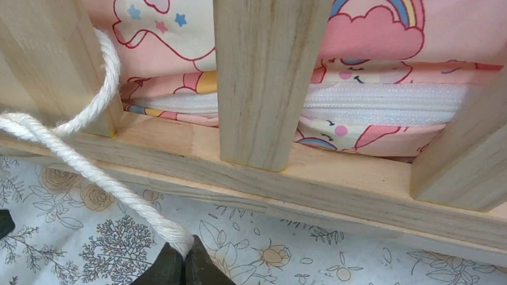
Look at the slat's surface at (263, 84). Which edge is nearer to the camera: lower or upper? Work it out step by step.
Normal (right, down, forward): (-0.21, 0.81, -0.54)
Result: The upper edge.
